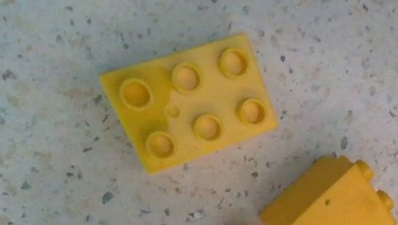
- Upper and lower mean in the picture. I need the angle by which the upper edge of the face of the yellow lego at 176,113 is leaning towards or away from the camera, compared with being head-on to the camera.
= 0 degrees
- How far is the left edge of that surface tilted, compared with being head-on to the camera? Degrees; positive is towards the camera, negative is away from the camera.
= 6
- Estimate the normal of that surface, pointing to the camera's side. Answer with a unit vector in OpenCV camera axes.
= [0.14, 0.00, -0.99]
